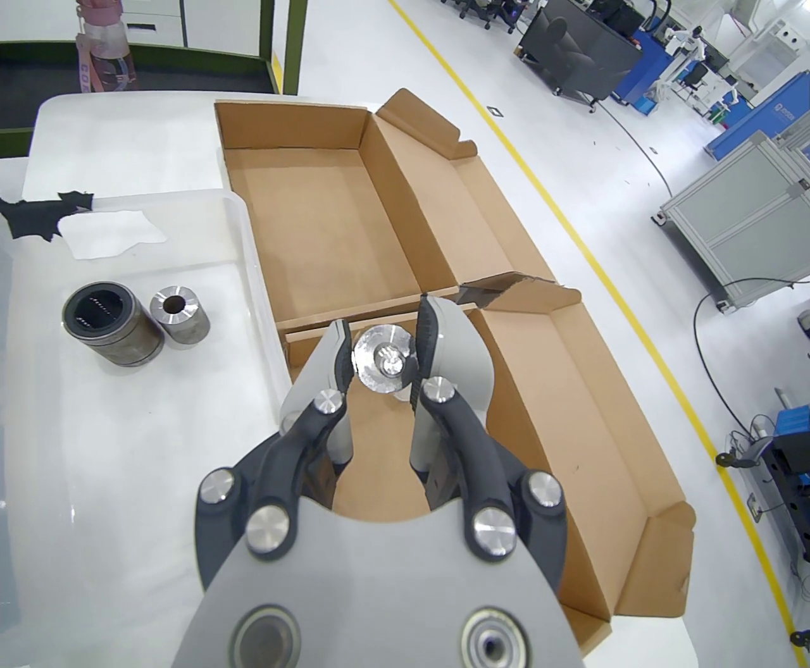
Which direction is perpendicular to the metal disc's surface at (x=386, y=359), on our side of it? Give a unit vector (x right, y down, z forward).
(0.02, -0.14, -0.99)

